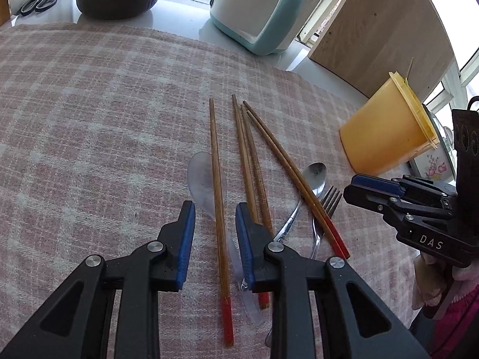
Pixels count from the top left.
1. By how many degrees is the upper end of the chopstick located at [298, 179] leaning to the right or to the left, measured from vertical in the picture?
Left by 33°
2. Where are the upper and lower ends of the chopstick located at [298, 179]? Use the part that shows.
[242, 102] and [346, 259]
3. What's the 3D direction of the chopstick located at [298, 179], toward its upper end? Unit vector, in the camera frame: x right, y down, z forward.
(-0.54, -0.83, 0.12)
